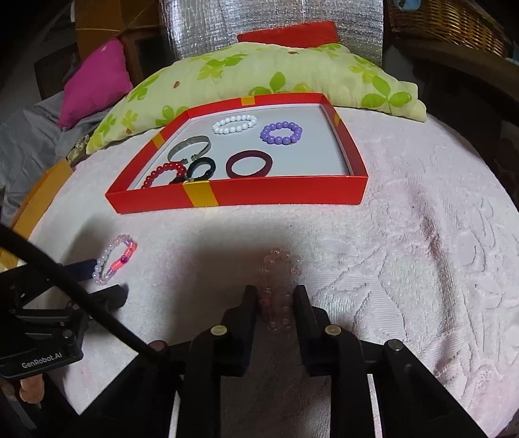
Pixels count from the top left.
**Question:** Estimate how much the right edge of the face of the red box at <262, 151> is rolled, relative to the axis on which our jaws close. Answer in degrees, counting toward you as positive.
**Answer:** 5

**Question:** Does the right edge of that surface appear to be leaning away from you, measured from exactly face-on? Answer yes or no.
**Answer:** No.

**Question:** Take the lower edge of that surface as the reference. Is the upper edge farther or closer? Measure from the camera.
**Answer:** Farther.

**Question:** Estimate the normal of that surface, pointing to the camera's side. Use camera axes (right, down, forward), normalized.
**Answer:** [-0.13, -0.66, -0.74]

